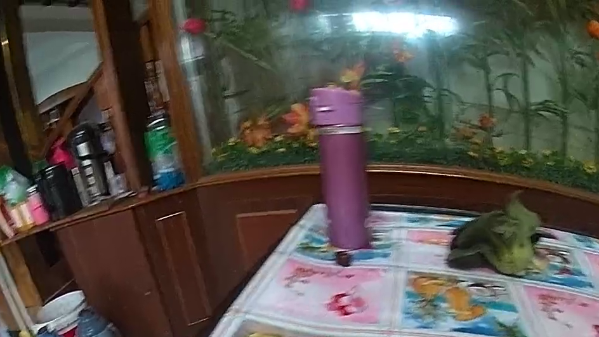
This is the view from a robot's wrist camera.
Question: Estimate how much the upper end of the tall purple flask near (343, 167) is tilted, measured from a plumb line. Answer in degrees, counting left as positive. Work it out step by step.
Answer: Ends: upper (334, 86); lower (349, 249)
Axis, lower to upper (right, down, forward): [-0.12, -0.98, -0.18]
Up: [-0.05, -0.99, -0.15]
Result: 3

